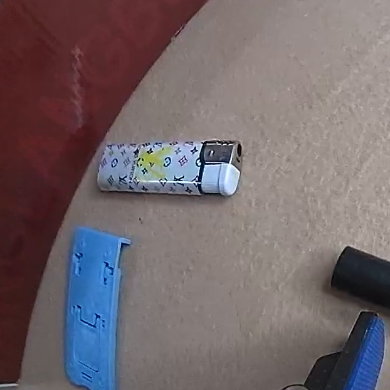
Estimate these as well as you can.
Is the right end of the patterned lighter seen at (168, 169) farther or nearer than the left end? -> nearer
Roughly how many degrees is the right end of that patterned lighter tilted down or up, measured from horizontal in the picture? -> 2 degrees up
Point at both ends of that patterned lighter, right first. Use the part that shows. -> (241, 167) and (96, 172)
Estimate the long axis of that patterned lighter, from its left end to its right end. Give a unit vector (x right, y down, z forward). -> (0.85, 0.01, -0.52)
